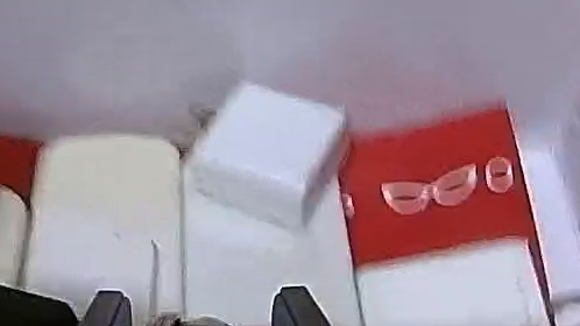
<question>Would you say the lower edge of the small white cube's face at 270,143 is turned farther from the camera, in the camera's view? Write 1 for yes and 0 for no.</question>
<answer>0</answer>
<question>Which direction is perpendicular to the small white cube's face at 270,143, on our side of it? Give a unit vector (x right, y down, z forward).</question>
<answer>x=0.00, y=-0.59, z=-0.80</answer>
